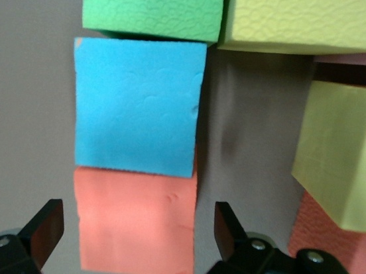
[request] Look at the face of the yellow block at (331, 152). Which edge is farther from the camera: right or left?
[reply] Left
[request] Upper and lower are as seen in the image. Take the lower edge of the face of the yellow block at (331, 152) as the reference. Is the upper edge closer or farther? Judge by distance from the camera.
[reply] Farther
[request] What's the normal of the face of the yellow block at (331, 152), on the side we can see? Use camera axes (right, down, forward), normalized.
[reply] [-0.99, -0.12, 0.00]
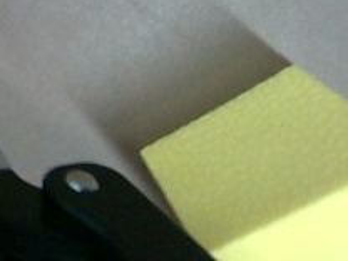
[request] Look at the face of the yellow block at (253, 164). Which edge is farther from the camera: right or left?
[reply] Left
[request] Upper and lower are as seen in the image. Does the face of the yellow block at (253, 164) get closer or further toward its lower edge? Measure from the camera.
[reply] Closer
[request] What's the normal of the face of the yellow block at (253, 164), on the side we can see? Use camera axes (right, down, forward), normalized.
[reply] [-0.46, -0.75, -0.48]
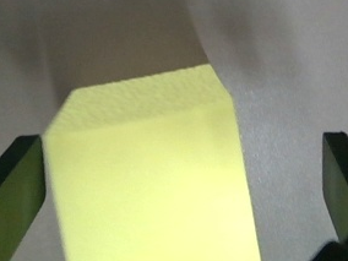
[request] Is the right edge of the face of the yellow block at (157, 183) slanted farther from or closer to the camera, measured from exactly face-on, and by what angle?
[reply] 2 degrees farther
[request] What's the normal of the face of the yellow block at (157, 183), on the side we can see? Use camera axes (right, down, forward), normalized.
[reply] [0.07, 0.31, -0.95]
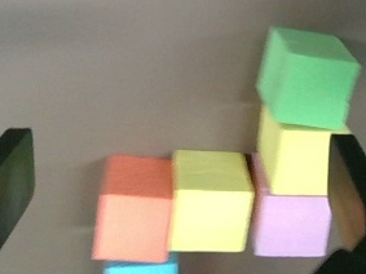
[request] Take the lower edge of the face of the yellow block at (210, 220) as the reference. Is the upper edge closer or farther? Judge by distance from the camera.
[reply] Closer
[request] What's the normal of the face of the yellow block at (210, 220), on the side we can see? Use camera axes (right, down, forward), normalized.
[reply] [0.04, 0.48, -0.87]
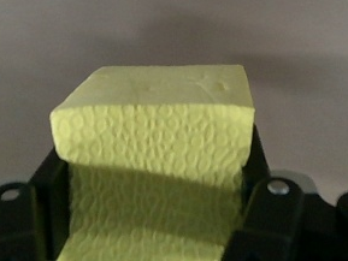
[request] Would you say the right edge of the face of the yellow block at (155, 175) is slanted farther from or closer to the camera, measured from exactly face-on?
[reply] Closer
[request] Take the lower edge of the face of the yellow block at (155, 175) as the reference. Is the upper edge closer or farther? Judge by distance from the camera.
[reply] Closer
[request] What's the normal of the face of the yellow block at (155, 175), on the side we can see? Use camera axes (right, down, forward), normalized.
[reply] [-0.11, 0.40, -0.91]
